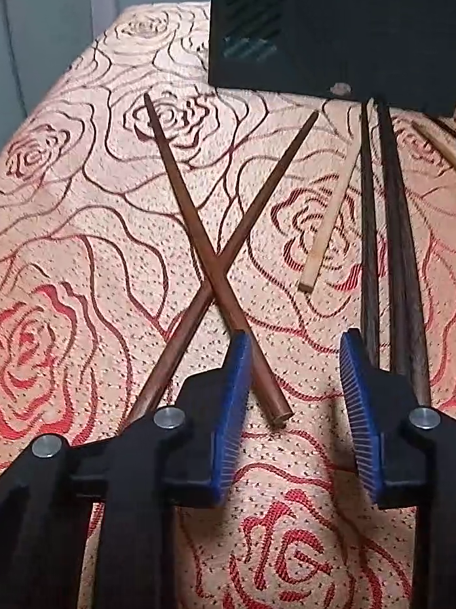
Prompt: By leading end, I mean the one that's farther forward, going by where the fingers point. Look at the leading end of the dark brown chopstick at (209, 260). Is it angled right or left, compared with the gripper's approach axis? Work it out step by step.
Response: Ends: upper (143, 94); lower (285, 421)
Axis, lower to upper (right, down, forward): (-0.34, -0.76, 0.55)
Fingers: (0.14, -0.41, 0.90)
Result: left

